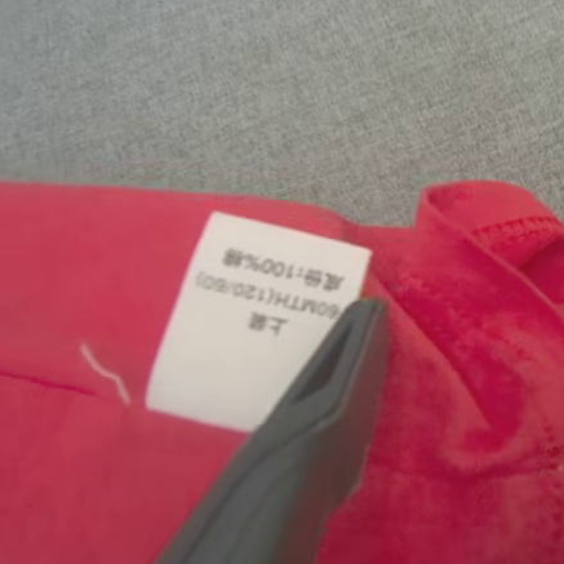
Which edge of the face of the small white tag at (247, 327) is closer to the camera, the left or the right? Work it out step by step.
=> Normal (right, down, forward): x=-0.26, y=-0.14, z=-0.95
Result: the right edge
